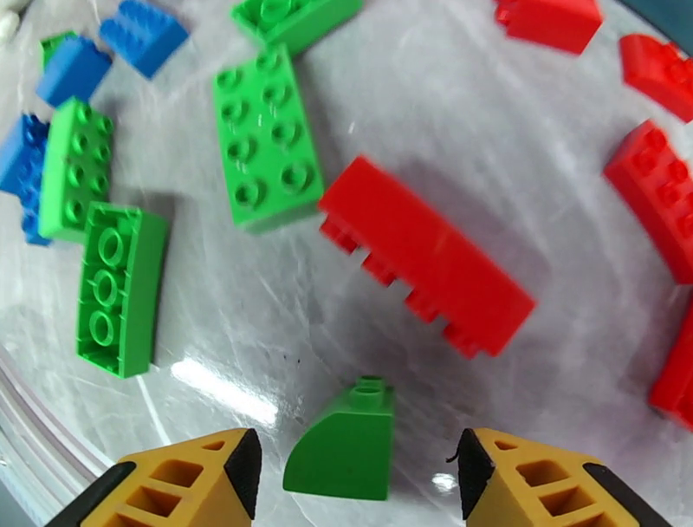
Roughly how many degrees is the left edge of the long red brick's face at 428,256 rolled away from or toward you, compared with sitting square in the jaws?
6° away from me
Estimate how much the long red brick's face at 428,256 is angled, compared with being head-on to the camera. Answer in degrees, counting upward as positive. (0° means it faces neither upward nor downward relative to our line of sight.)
5
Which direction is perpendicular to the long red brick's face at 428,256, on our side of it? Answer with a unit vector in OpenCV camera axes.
(-0.14, -0.07, -0.99)
